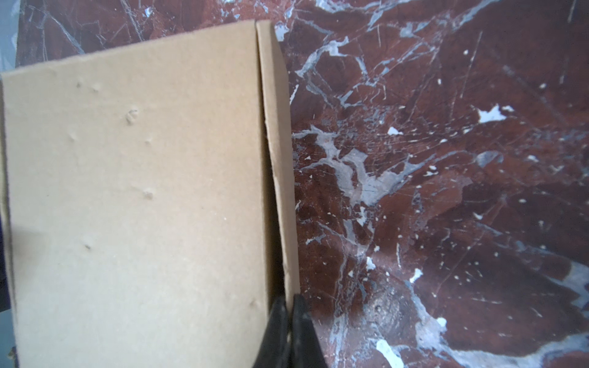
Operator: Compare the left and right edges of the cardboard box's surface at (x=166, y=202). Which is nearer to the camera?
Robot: Right.
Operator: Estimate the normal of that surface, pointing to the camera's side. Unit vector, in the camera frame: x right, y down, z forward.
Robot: (-0.16, 0.01, -0.99)
